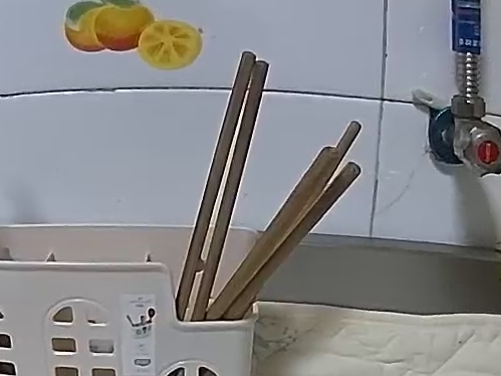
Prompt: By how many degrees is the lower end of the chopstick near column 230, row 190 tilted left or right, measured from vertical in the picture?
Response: 14° left.

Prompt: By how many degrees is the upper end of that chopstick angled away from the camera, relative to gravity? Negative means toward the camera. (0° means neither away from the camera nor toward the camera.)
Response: 2

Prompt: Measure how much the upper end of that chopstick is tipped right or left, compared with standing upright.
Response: 12° right.

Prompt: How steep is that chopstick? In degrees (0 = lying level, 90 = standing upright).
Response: 77°.

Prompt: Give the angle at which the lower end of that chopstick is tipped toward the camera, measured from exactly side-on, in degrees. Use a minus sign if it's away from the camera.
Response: -12

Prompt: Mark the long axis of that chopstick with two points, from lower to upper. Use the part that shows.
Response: column 196, row 321 and column 262, row 59

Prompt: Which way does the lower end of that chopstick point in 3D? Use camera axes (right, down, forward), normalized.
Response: (-0.26, 0.95, 0.19)

